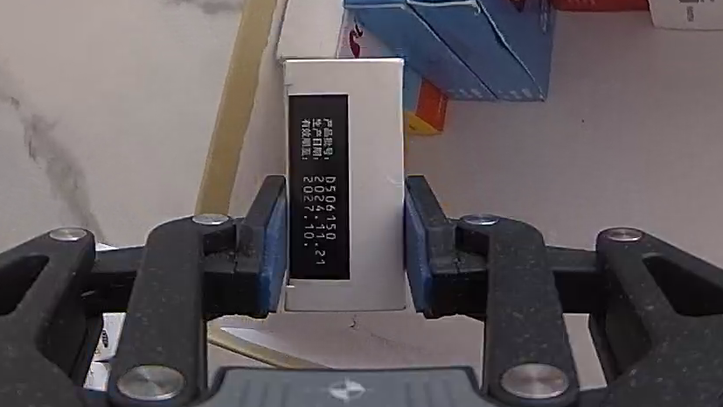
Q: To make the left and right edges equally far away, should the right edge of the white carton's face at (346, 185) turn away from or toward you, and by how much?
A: Turn it 2° away from me.
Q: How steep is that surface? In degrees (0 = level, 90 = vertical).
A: 29°.
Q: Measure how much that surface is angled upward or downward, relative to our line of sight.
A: 0°.
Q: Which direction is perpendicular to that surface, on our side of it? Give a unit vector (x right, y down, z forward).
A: [-0.02, 0.03, -1.00]
